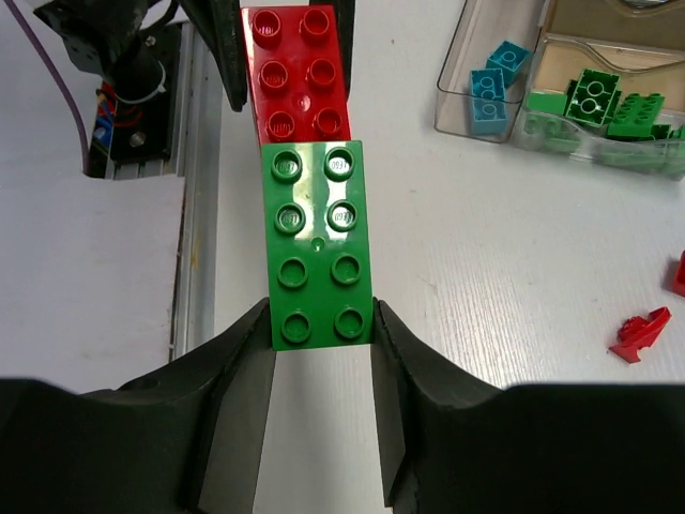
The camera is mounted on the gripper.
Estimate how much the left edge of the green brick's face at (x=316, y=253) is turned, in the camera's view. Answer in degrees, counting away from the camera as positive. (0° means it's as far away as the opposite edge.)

-1

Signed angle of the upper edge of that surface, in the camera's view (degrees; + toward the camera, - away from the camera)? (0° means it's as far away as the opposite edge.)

-5

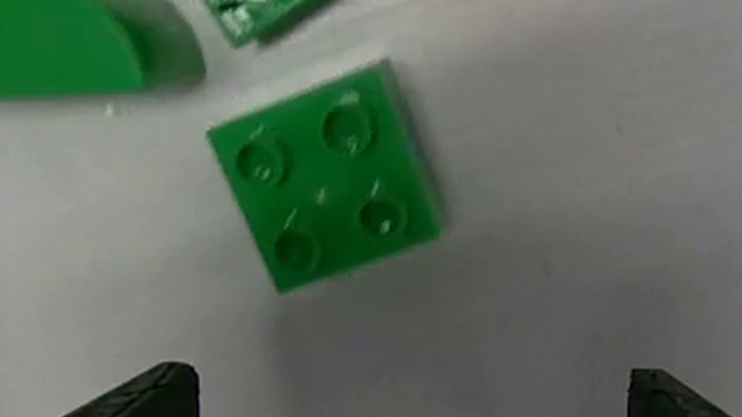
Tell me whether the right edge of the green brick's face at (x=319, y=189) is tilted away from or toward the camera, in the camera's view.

toward the camera

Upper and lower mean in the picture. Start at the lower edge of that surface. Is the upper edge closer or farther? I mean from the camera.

closer

